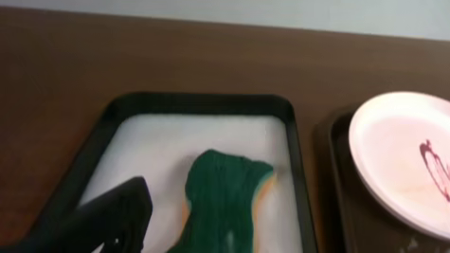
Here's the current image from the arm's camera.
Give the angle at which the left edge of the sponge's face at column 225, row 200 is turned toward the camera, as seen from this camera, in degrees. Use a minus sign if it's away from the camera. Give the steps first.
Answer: Normal (right, down, forward): [-0.08, -0.71, -0.70]
Result: -6
